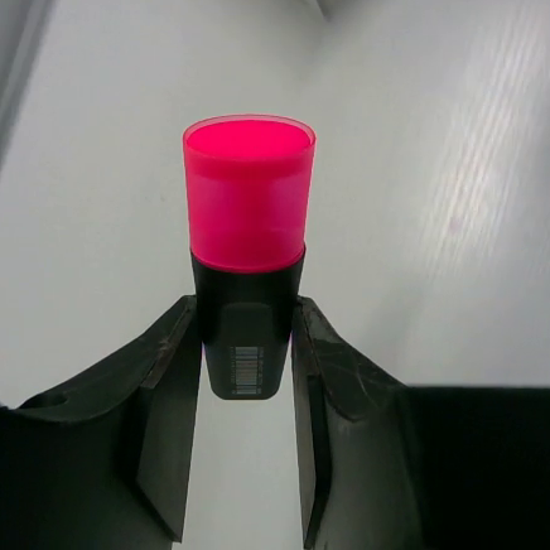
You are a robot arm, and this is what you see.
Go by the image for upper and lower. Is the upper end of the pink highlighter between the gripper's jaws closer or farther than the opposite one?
closer
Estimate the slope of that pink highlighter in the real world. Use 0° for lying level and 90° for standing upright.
44°
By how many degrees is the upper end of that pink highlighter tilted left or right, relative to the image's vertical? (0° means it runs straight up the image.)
2° right
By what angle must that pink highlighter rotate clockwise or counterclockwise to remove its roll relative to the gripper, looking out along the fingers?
turn it 4° counterclockwise
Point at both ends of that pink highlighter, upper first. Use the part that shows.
(251, 115) and (240, 399)
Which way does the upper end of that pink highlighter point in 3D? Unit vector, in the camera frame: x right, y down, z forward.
x=0.07, y=-0.68, z=-0.73
